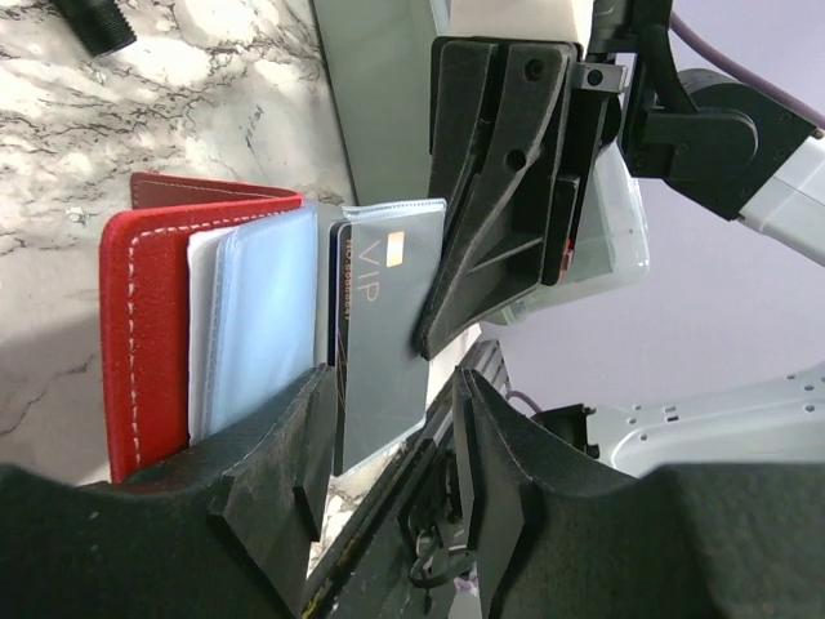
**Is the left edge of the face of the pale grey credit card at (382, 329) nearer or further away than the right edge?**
Nearer

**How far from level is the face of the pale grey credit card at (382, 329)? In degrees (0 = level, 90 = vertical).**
28°

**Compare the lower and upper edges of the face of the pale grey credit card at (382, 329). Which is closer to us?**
Upper

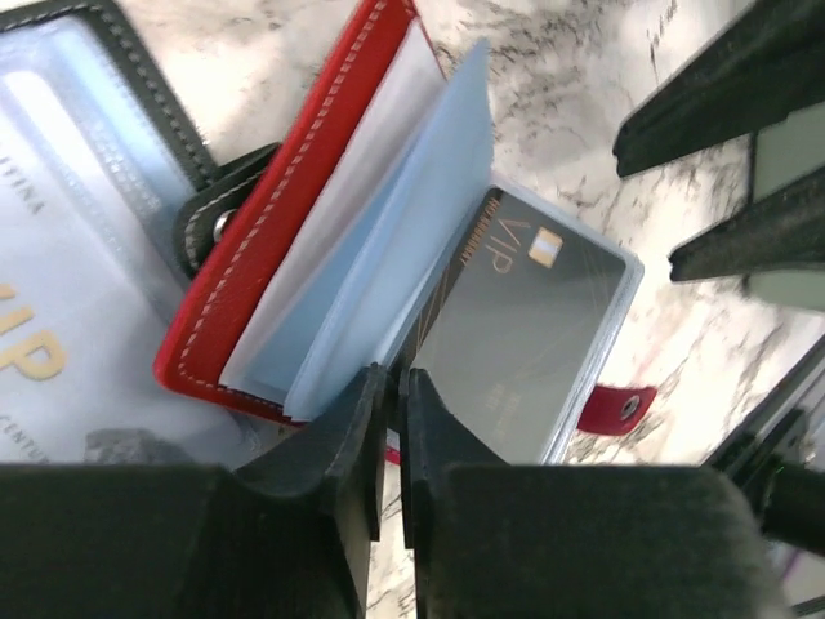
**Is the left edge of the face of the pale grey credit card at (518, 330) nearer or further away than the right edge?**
Nearer

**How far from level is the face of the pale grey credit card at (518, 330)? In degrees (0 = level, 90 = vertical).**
34°

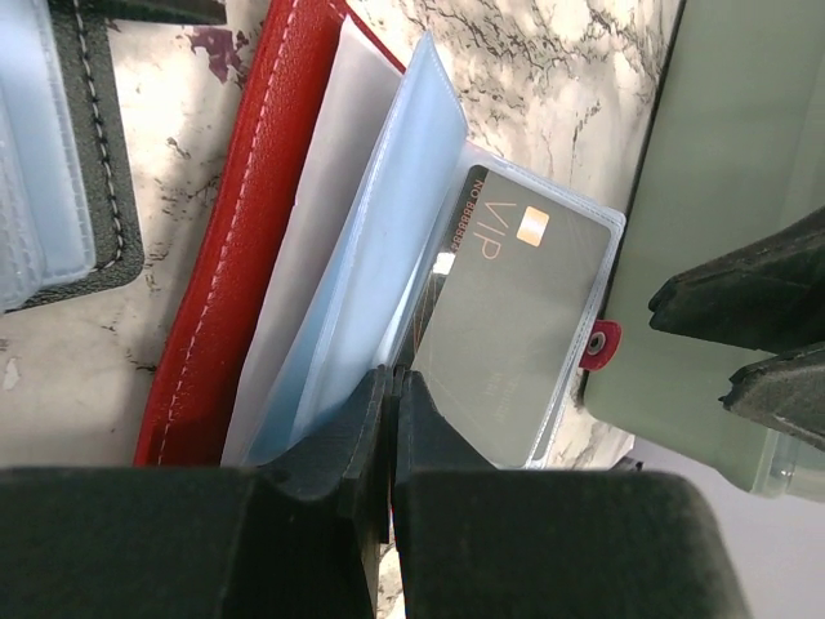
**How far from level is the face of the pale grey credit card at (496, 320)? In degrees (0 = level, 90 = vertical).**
41°

